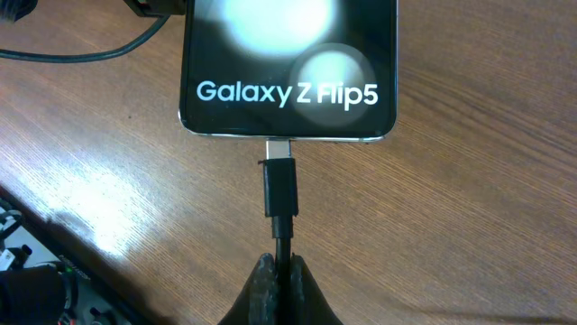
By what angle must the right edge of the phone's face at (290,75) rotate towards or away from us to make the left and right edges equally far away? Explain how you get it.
Normal (right, down, forward): [-0.04, 0.02, -1.00]
Result: Turn it 2° away from us
